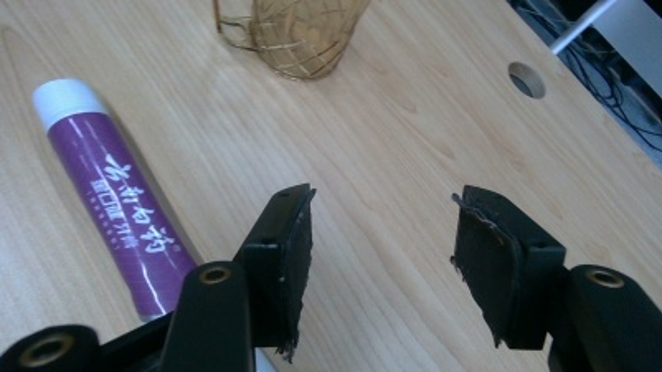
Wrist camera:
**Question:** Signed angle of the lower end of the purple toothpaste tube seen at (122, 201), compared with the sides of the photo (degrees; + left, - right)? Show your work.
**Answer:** Ends: lower (181, 304); upper (52, 80)
Result: -30

